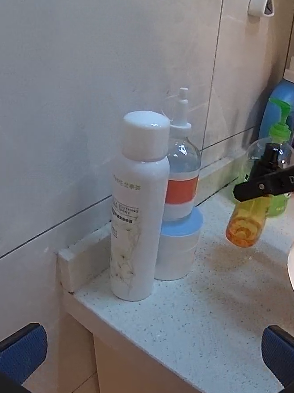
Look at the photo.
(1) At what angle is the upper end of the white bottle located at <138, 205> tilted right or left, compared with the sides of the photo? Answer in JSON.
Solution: {"direction": "right", "degrees": 6}
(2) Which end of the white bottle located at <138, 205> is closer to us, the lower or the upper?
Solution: upper
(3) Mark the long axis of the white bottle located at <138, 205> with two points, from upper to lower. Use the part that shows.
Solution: <148, 111> and <129, 300>
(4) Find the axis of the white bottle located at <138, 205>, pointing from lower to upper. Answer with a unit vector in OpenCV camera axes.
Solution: (0.10, -0.87, -0.49)
